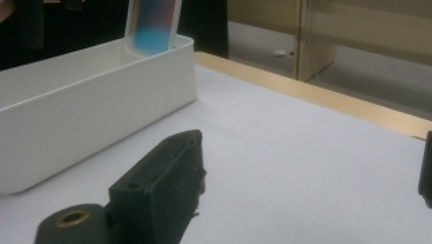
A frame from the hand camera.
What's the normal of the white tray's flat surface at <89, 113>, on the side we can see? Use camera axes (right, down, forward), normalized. (0.73, 0.34, -0.60)
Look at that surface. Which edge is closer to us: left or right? The left edge
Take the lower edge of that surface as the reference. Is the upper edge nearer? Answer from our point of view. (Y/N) Y
